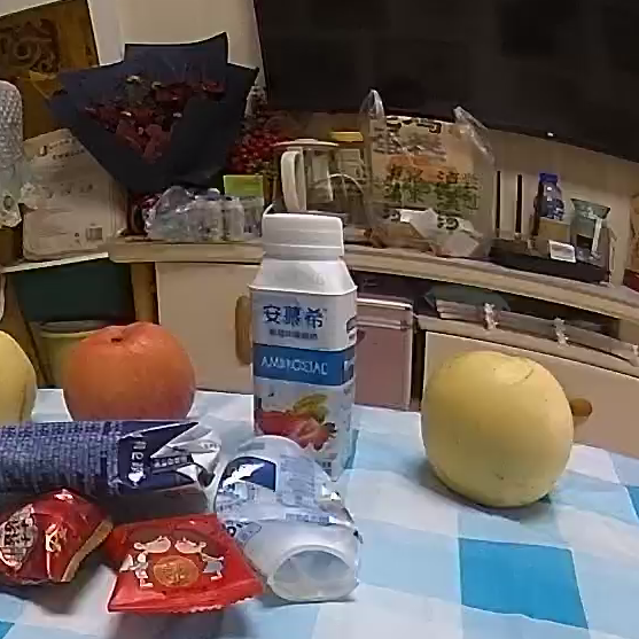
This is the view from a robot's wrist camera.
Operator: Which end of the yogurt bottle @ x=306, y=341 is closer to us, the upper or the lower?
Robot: The upper end
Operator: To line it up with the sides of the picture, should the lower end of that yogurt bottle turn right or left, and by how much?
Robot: 0 deg
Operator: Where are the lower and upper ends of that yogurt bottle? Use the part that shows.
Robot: x=303, y=470 and x=303, y=213
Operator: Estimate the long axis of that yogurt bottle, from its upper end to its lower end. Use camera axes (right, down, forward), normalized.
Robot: (-0.04, 0.99, 0.11)
